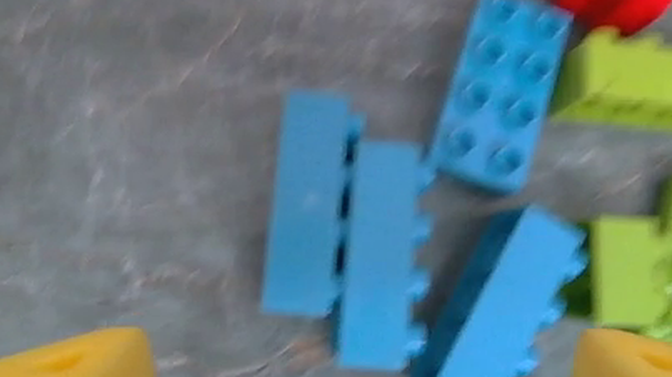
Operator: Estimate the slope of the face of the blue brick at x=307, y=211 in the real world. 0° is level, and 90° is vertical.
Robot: 3°.
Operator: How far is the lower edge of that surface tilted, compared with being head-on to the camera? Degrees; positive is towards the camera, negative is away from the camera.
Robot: 5
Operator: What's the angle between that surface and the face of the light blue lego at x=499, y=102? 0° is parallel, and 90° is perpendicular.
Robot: 3°.
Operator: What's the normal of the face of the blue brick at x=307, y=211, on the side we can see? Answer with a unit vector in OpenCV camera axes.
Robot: (0.03, -0.12, -0.99)
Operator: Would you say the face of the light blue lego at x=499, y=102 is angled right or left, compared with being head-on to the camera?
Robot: Right.
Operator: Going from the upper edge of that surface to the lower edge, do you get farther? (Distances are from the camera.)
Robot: Nope.
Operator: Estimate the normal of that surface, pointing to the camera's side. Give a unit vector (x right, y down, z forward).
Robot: (0.08, -0.11, -0.99)
